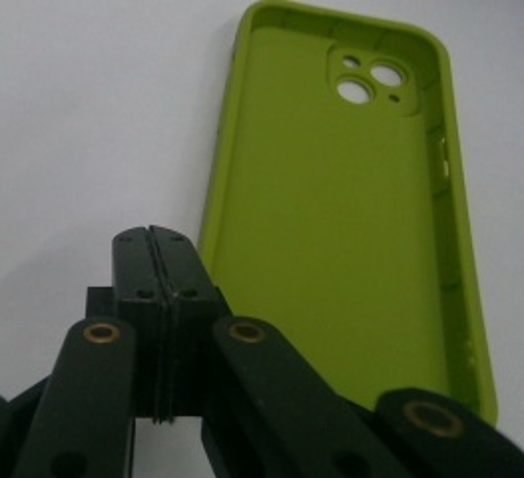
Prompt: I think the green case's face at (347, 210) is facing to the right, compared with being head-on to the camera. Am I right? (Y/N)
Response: Y

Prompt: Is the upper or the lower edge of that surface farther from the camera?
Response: The upper edge

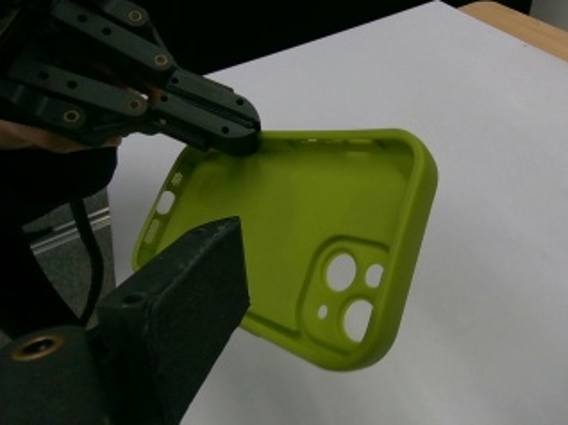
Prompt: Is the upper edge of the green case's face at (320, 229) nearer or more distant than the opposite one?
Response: More distant

